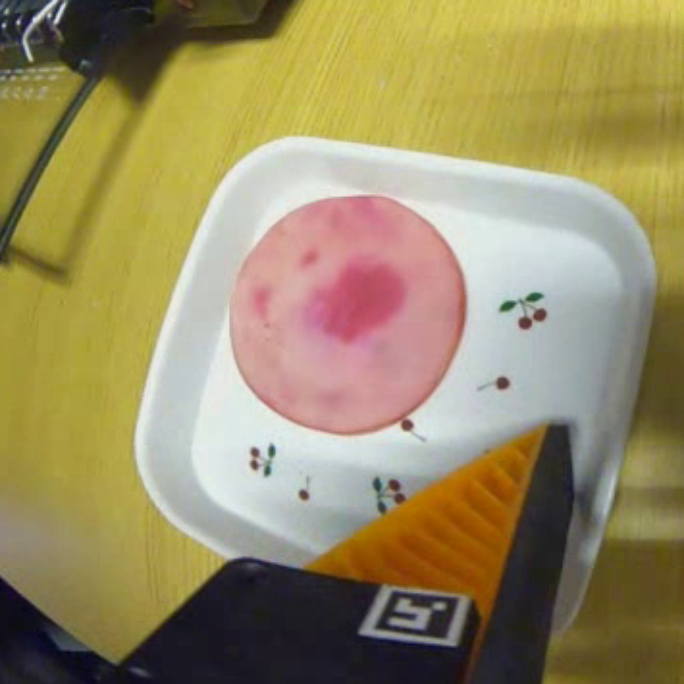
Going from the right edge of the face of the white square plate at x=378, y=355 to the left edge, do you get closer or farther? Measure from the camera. Farther
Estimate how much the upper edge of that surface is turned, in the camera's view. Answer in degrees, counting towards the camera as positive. -6
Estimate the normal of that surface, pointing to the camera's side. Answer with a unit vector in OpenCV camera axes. [-0.53, -0.12, -0.84]
